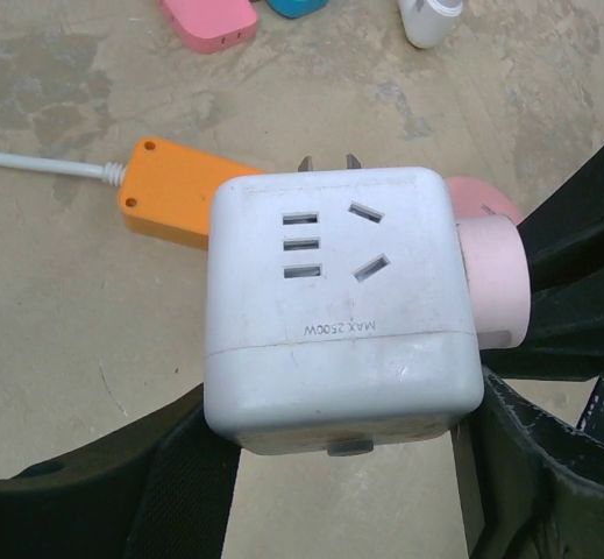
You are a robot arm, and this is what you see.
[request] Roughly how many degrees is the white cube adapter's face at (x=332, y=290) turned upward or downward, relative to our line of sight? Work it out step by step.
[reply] Normal (right, down, forward): x=-0.10, y=-0.38, z=-0.92
Result: Up by 21 degrees
